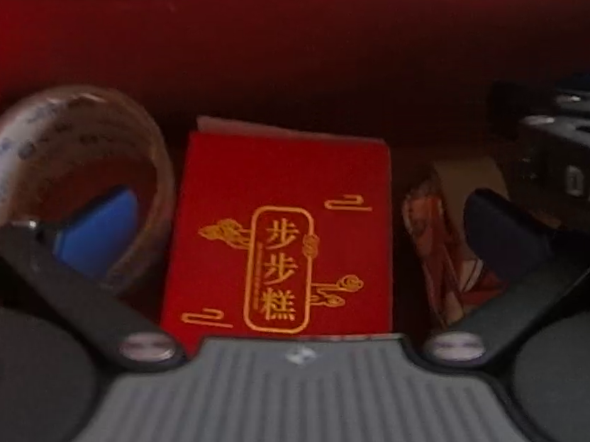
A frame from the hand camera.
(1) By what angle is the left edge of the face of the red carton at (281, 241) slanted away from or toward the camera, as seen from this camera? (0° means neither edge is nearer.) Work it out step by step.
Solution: Normal (right, down, forward): [0.05, -0.31, -0.95]
Result: 2 degrees toward
